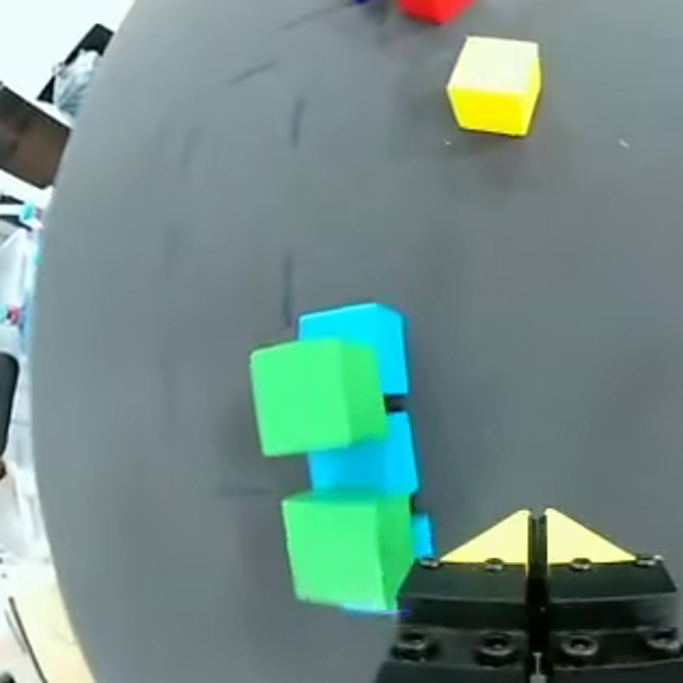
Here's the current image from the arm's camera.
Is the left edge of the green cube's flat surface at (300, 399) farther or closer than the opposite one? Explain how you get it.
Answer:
Normal (right, down, forward): (-0.43, -0.13, -0.89)
Result: farther
